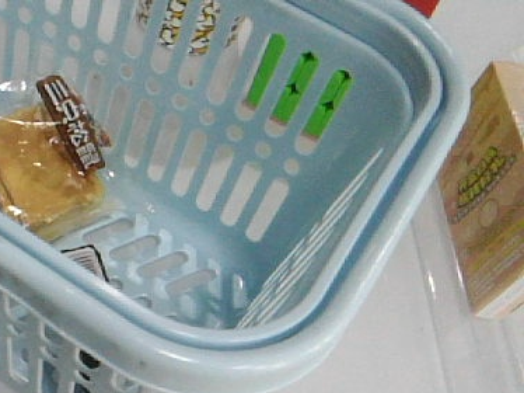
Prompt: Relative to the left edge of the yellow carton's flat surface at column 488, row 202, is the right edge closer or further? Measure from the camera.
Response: Closer

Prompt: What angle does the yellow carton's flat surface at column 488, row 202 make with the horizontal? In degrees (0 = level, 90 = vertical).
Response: 89°

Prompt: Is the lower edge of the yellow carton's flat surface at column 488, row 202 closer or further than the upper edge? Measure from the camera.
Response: Closer

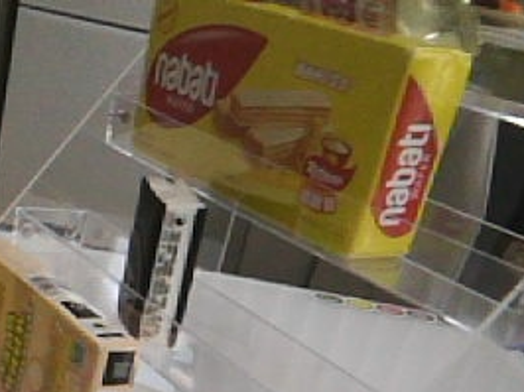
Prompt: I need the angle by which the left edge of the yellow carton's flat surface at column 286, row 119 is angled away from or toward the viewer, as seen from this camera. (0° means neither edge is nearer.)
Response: 48° away

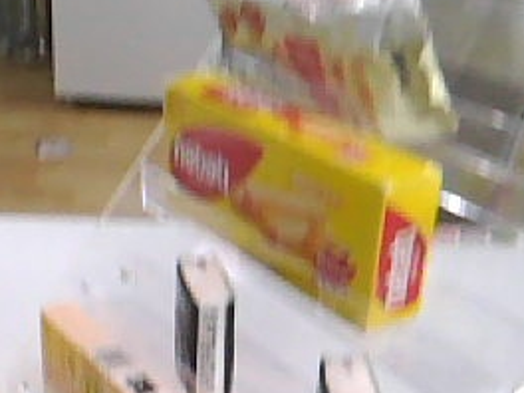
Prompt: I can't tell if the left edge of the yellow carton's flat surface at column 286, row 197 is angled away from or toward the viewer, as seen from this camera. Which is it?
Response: Away

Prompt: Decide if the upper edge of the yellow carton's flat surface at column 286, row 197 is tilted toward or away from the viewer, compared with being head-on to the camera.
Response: Toward

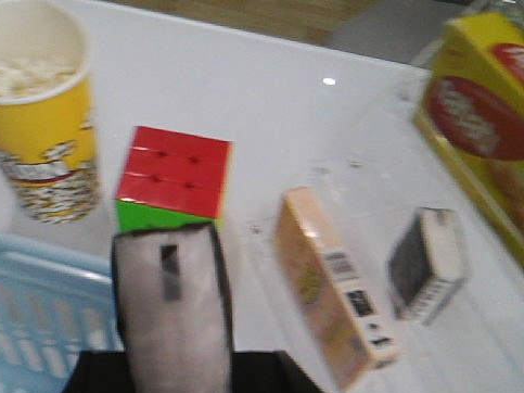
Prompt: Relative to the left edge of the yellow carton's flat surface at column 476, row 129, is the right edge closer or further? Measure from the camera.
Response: Closer

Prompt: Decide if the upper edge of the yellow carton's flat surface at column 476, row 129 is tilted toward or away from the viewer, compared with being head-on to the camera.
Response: Toward

